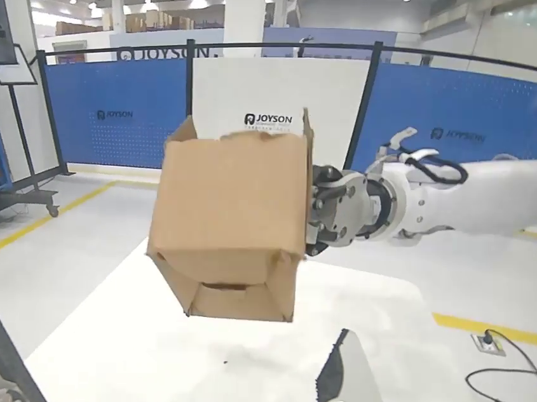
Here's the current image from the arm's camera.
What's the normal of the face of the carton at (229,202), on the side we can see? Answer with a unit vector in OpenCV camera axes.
[-0.01, -0.62, -0.78]
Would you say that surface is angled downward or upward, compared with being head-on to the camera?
Upward.
